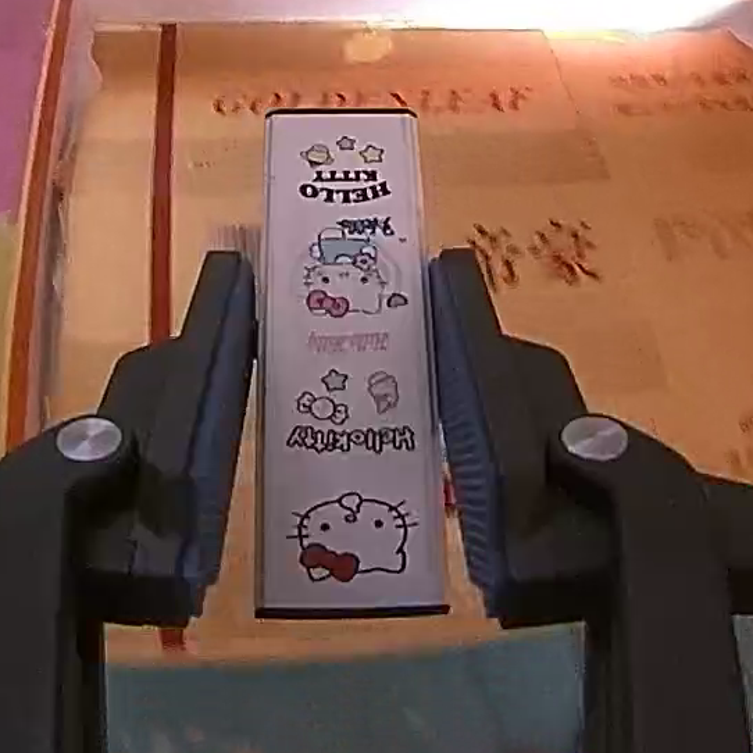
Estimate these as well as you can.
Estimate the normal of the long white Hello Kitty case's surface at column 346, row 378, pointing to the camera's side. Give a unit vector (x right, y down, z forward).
(0.15, -0.23, -0.96)
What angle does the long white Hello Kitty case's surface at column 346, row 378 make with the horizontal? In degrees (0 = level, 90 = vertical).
10 degrees
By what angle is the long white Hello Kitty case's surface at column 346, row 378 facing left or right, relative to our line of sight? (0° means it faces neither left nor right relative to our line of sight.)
Right by 7 degrees
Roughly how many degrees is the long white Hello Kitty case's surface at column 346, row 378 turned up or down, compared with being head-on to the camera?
Up by 13 degrees
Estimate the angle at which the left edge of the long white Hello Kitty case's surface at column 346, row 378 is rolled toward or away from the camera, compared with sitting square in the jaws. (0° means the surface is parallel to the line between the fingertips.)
Toward the camera by 6 degrees
